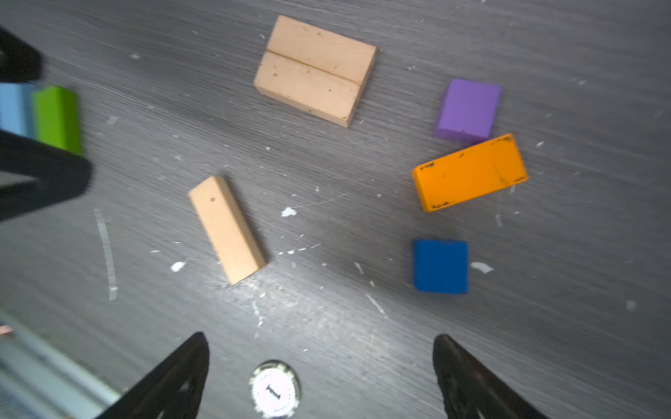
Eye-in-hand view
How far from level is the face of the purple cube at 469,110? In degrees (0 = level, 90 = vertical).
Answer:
1 deg
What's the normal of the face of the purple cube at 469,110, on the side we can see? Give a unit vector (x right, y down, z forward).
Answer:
x=-0.12, y=-0.04, z=-0.99
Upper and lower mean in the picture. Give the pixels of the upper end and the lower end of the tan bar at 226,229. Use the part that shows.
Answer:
203,179 and 247,277
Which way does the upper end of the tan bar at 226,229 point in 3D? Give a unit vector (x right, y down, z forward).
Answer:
x=-0.48, y=-0.87, z=0.09
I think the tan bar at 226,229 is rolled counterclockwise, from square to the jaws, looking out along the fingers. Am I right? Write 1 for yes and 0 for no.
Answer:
1
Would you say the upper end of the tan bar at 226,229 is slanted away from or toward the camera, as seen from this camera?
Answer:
away
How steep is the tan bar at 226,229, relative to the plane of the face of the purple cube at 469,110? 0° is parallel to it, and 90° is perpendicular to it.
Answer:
0 deg
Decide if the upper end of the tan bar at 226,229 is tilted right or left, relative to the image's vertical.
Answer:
left
